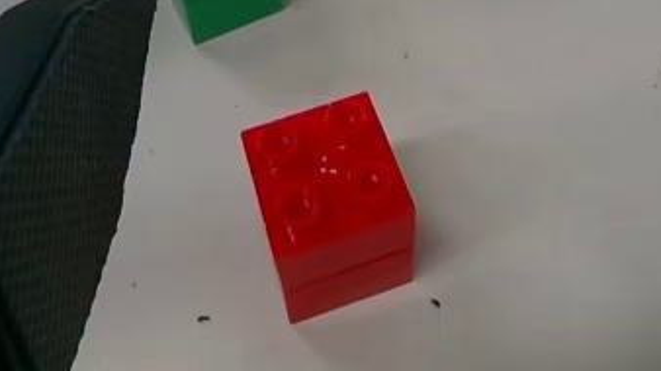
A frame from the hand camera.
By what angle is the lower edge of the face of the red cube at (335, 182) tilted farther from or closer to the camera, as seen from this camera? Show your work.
Normal (right, down, forward): (-0.05, -0.42, -0.91)
Result: 25 degrees closer
